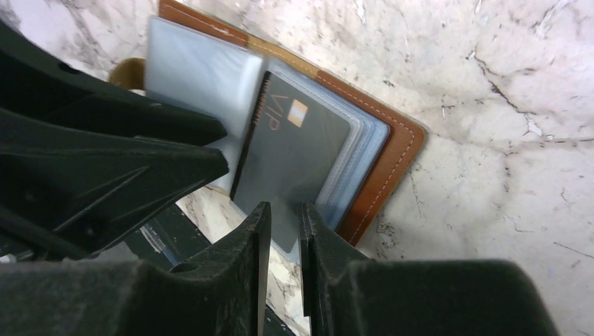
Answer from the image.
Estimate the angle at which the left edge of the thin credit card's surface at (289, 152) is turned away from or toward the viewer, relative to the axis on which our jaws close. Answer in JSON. {"direction": "away", "degrees": 38}
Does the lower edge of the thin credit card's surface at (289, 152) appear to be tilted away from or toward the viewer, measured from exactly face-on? away
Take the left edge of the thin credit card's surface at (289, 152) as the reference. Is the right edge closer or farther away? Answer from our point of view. closer
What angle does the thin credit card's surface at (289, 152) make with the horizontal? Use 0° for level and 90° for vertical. 2 deg
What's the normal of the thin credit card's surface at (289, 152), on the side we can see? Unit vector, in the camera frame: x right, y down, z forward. x=-0.61, y=0.21, z=-0.76
